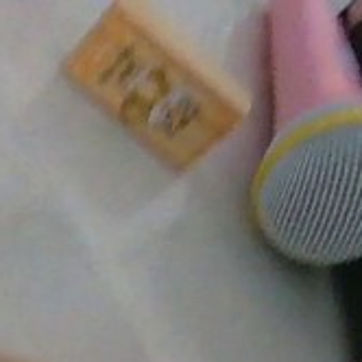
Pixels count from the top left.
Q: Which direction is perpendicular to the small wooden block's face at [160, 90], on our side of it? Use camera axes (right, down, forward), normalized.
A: [-0.13, 0.49, -0.86]
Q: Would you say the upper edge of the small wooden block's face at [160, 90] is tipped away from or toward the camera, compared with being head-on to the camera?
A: Toward the camera
